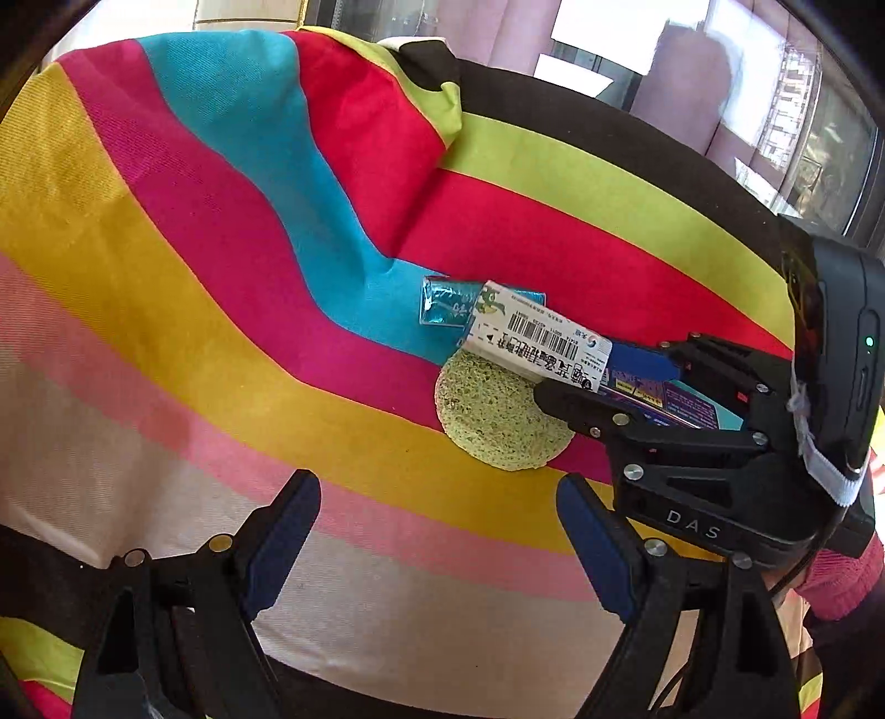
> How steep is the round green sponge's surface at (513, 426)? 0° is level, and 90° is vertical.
29 deg.
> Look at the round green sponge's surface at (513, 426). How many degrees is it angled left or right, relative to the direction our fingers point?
Right by 3 deg.
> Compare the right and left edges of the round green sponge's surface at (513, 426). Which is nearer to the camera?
Left.
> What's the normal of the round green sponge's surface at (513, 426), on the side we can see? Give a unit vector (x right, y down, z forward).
[0.08, -0.25, -0.96]
